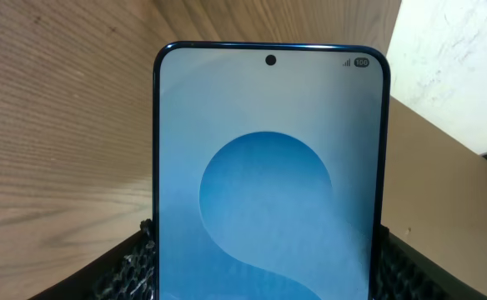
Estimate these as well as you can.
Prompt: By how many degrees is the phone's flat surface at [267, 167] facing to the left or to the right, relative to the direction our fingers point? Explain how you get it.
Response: Normal (right, down, forward): (-0.07, 0.06, -1.00)
Fingers: (0.08, -0.44, 0.89)
Result: Right by 1°.

